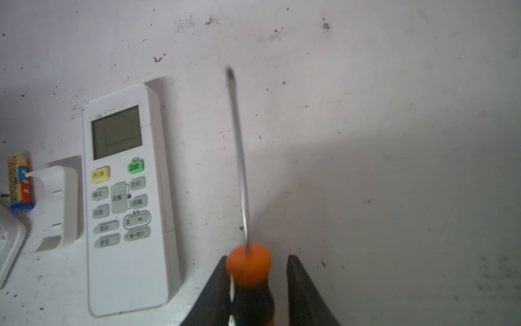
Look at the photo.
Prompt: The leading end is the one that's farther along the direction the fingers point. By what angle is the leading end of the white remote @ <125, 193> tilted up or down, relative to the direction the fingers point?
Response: 52 degrees up

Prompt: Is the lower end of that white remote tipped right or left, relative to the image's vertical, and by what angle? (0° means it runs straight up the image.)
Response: 3 degrees right

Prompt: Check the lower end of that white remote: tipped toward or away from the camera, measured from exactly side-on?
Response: toward the camera

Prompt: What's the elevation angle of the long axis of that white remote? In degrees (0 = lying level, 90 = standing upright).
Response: 0 degrees

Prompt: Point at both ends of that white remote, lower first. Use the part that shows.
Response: <133, 318> and <119, 80>

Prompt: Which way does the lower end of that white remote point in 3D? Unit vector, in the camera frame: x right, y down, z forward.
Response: [0.20, 0.96, -0.18]

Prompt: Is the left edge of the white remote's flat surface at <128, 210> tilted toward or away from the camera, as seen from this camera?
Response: away from the camera

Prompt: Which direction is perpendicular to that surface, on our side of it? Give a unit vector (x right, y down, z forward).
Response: [-0.18, -0.14, -0.97]

